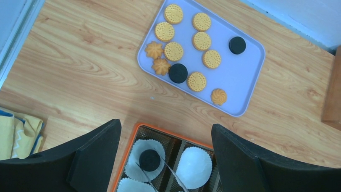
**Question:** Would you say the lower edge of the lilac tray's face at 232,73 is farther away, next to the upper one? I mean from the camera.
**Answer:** no

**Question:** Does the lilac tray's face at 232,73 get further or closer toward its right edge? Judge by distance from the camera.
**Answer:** further

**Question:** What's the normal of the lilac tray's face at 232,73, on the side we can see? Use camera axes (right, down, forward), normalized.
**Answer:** x=0.27, y=-0.10, z=-0.96

